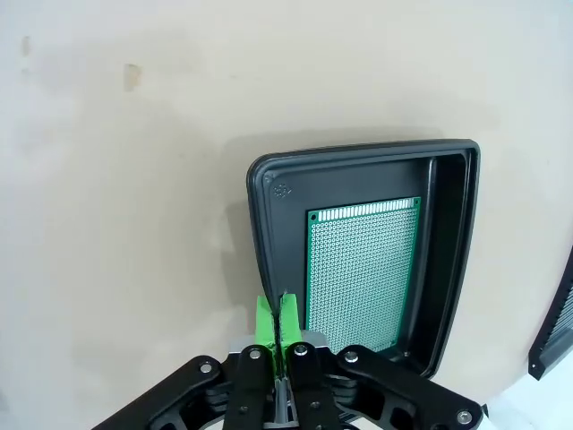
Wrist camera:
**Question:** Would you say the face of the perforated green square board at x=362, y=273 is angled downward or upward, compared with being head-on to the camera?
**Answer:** downward

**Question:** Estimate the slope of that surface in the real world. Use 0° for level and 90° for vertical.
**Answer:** 1 deg

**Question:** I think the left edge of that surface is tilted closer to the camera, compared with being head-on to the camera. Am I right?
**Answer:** yes

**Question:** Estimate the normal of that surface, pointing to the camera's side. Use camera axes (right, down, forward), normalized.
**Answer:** (0.32, 0.30, -0.90)

